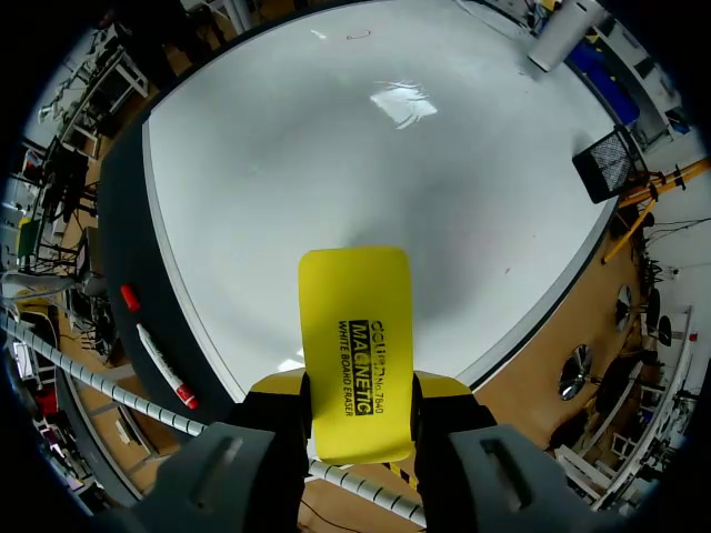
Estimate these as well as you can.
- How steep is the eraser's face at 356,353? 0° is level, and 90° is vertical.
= 5°
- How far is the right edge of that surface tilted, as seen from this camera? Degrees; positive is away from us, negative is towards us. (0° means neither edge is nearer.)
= 1
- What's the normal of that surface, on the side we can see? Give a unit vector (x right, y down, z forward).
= x=0.01, y=-0.16, z=-0.99
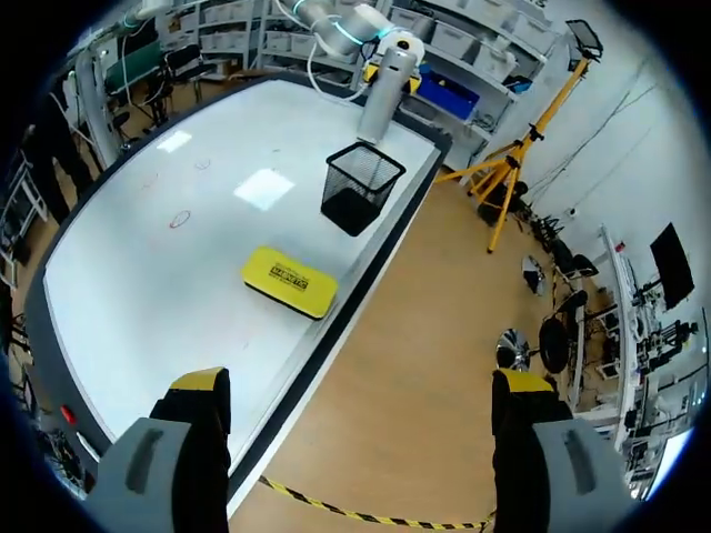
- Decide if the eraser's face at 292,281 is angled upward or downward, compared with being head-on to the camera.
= up
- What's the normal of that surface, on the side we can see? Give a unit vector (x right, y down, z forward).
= x=0.20, y=-0.42, z=-0.88
